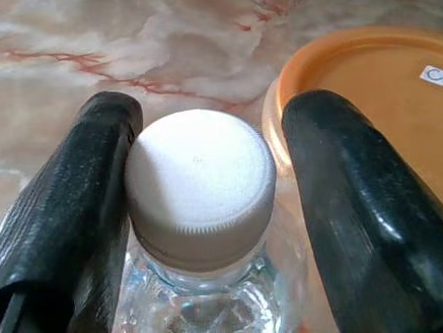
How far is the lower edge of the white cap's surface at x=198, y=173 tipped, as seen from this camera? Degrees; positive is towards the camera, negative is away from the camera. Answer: 31
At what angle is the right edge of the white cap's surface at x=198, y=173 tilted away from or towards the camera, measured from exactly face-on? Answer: 2 degrees towards
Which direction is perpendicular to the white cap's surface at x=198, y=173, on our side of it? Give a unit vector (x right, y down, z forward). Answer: x=0.01, y=-0.52, z=-0.85
